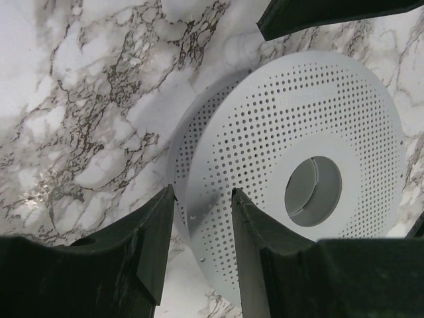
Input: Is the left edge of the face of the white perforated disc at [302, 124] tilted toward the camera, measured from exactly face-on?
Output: yes
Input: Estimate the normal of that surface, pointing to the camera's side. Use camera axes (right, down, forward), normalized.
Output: [0.34, 0.14, -0.93]
